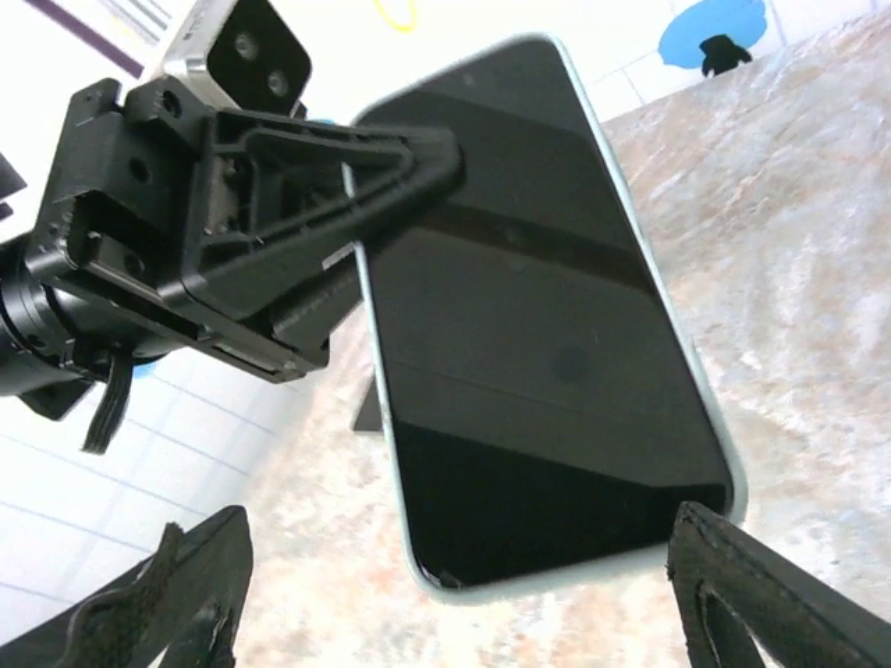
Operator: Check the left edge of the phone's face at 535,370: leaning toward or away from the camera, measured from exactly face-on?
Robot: Away.
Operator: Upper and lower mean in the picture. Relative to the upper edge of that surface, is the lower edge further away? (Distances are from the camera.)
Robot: No.
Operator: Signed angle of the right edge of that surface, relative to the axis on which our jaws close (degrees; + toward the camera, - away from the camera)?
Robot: 18
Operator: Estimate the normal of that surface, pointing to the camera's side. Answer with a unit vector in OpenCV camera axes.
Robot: (-0.33, -0.36, -0.87)
